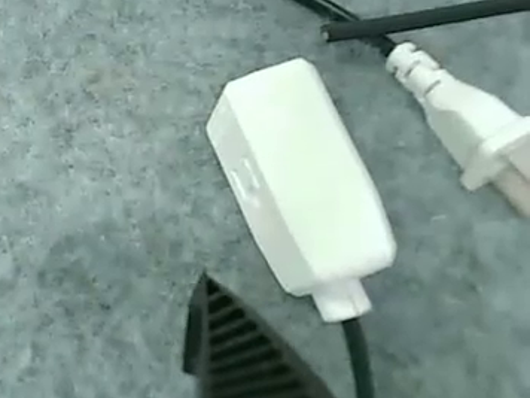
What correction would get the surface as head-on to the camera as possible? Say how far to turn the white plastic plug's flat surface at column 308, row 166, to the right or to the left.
Turn it 13 deg to the left.

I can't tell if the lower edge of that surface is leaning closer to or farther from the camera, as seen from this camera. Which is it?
Closer to the camera.

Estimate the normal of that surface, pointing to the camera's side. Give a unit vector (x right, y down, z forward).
x=0.17, y=-0.21, z=-0.96

